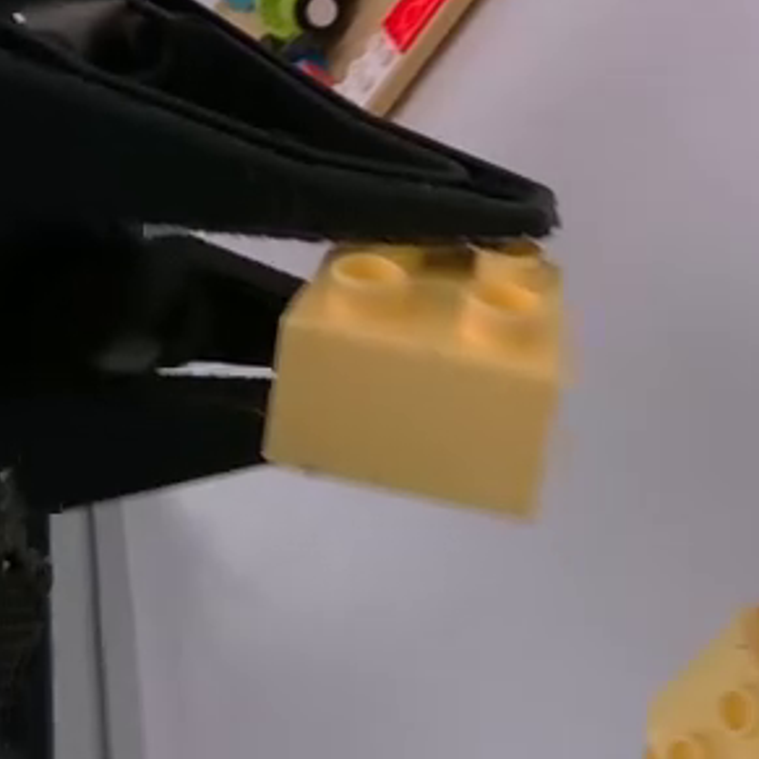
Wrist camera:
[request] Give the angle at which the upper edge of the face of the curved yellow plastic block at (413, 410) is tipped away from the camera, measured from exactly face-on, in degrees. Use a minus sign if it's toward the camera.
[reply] -26
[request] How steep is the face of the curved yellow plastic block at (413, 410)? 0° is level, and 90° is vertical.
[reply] 62°
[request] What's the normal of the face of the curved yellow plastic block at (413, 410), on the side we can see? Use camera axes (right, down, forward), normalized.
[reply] x=-0.06, y=0.41, z=-0.91
